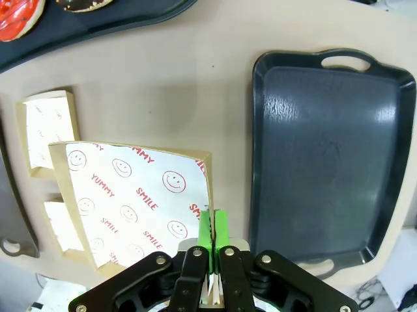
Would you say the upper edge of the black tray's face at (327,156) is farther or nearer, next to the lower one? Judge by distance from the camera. Nearer
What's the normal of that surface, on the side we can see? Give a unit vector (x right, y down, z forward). x=-0.04, y=0.33, z=-0.94
